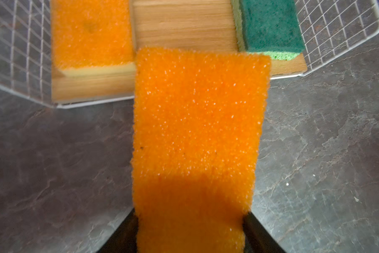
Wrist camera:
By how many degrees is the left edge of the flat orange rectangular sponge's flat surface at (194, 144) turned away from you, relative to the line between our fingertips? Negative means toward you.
1
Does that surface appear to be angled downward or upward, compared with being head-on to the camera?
down
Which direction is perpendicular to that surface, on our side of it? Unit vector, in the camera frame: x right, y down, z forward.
x=0.00, y=0.07, z=-1.00
